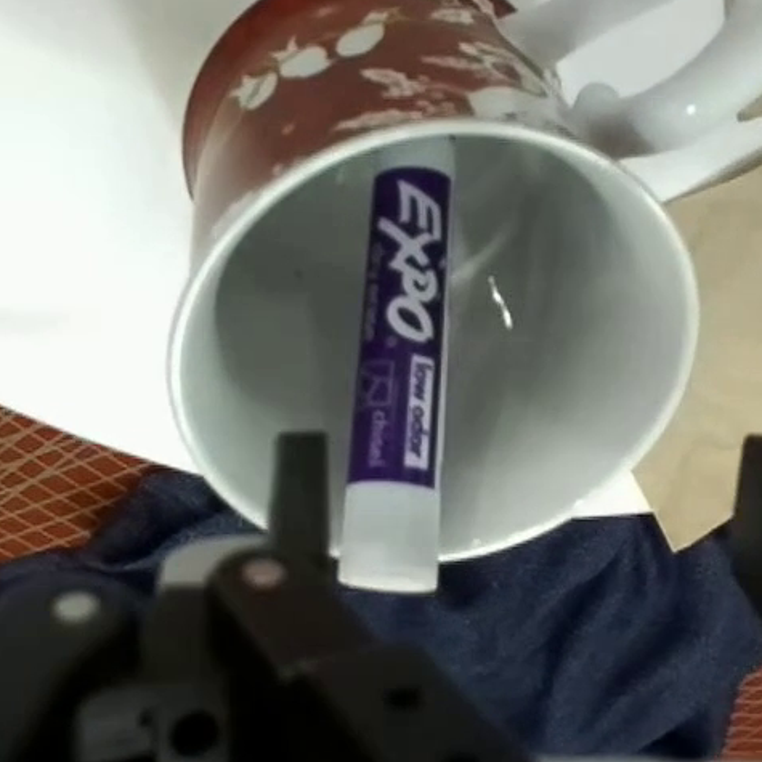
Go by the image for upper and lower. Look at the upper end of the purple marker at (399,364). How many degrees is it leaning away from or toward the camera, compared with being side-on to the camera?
Away from the camera by 16°.

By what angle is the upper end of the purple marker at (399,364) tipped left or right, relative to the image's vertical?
Right by 3°.

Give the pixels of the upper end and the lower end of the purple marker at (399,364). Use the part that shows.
(412,137) and (386,591)

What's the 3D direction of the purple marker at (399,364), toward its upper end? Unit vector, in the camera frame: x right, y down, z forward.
(0.06, -0.97, 0.25)

